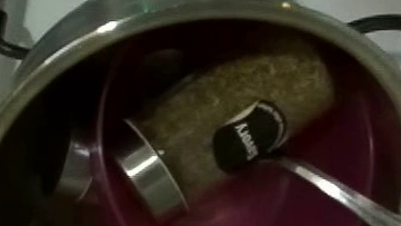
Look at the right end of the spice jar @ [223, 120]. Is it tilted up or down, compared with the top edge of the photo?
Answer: Up
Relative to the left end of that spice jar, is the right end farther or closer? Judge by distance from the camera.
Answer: Farther
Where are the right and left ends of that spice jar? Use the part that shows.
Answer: [320, 53] and [130, 185]
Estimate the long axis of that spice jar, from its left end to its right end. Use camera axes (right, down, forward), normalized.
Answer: [0.81, -0.56, 0.17]
